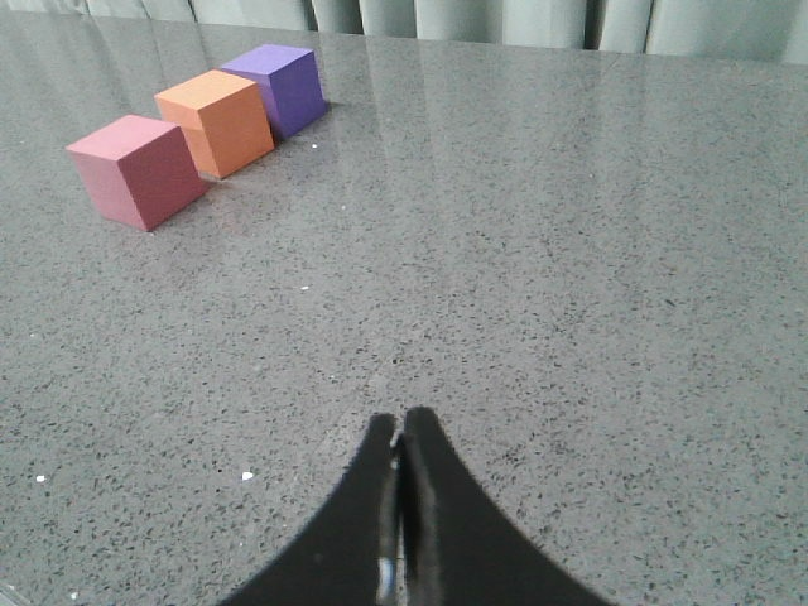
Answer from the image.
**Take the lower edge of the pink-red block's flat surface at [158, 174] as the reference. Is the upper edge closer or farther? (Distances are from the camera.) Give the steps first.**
Normal (right, down, forward): [0.84, 0.25, -0.48]
Result: closer

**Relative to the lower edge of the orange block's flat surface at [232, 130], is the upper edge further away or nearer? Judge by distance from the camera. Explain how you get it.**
Normal (right, down, forward): [0.75, 0.37, -0.55]
Result: nearer

